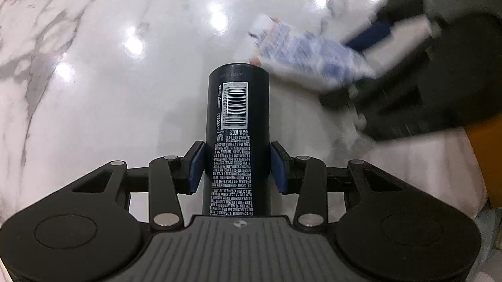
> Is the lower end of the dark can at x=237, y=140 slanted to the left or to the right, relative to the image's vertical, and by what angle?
Right by 1 degree
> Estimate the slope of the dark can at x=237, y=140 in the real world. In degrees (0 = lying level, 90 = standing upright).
1 degree
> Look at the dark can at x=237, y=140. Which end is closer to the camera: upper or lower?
Lower
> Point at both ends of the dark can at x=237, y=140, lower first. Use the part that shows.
x=238, y=217 and x=236, y=63
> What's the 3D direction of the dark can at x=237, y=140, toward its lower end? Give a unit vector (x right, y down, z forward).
[0.03, 0.98, -0.18]
